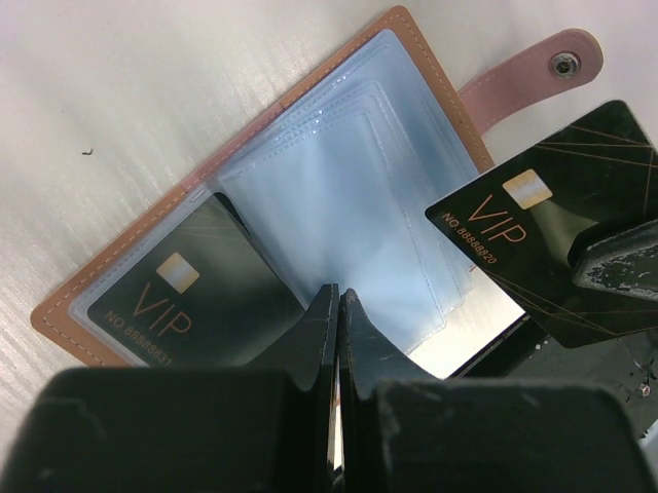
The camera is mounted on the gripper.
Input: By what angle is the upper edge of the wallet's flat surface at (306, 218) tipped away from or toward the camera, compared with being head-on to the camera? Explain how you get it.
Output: Normal (right, down, forward): x=0.37, y=0.16, z=-0.92
Result: 6 degrees toward
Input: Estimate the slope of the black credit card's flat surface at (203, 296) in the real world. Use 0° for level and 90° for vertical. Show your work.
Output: Normal (right, down, forward): x=0.37, y=0.14, z=-0.92
Up: x=0.37, y=0.19, z=-0.91
Result: 3 degrees
